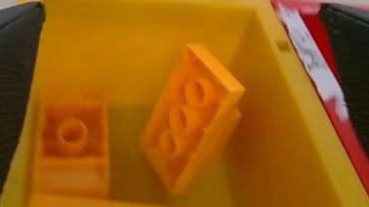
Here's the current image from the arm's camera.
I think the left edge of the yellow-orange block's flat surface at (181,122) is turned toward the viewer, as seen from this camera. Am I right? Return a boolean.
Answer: False
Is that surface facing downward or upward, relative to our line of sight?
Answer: Down.
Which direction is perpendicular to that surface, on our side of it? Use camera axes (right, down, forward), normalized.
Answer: x=-0.72, y=0.13, z=-0.68
